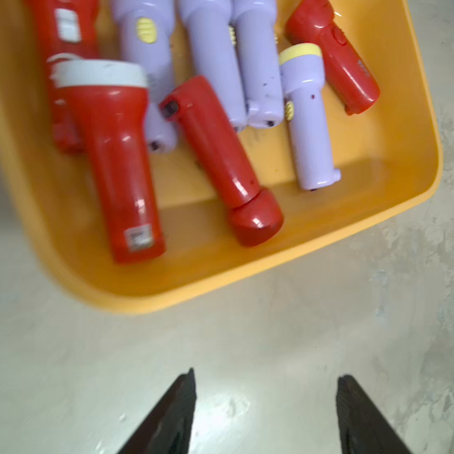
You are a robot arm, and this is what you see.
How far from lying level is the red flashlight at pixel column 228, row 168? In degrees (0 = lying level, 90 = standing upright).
11 degrees
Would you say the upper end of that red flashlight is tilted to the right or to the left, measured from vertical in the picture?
To the left
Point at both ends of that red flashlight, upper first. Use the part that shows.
column 181, row 85 and column 269, row 239
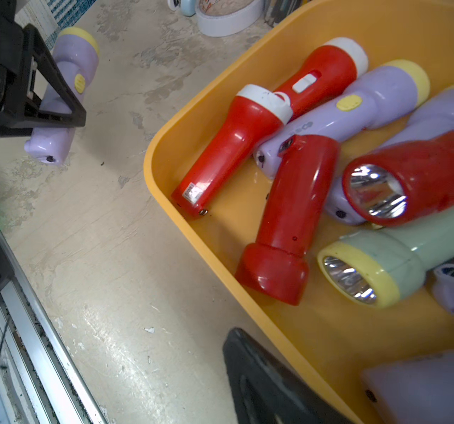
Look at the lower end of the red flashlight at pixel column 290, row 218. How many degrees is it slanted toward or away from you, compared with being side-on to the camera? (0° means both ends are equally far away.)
Toward me by 14 degrees
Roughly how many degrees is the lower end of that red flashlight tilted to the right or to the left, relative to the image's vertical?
To the left by 17 degrees
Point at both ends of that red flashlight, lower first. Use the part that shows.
column 266, row 294 and column 316, row 135
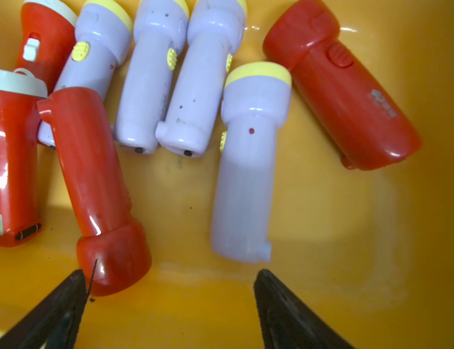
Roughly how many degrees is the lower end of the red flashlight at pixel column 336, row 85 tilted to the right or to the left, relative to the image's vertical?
To the right by 33 degrees
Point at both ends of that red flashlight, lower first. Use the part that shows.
column 387, row 165 and column 287, row 9
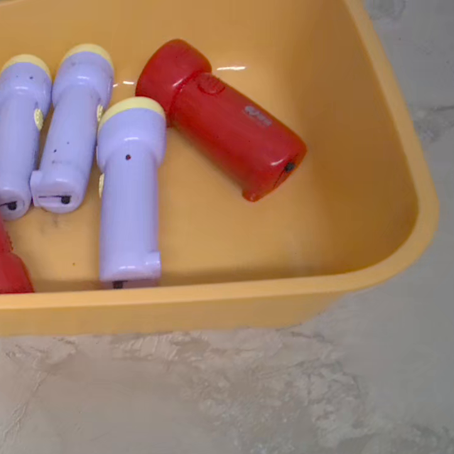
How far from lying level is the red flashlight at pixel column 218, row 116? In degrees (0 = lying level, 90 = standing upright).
6 degrees
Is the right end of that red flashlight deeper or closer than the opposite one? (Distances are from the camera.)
Closer
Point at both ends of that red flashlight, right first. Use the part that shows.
column 285, row 179 and column 152, row 55
